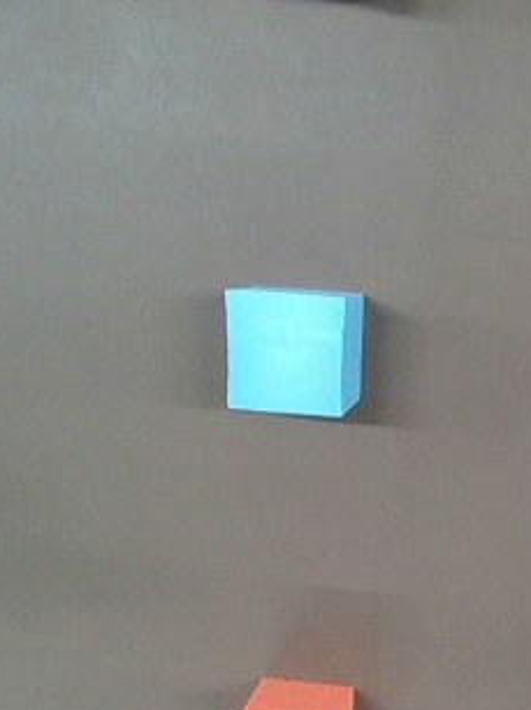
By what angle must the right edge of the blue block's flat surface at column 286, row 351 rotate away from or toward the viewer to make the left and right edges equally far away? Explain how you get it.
Normal (right, down, forward): (-0.23, 0.09, -0.97)
Result: Turn it 12° away from the viewer.
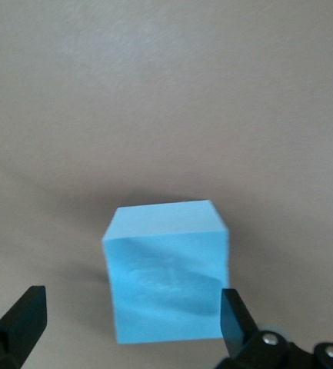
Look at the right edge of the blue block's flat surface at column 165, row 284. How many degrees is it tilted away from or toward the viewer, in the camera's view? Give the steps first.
Normal (right, down, forward): (0.03, 0.17, -0.99)
Result: 2° away from the viewer.
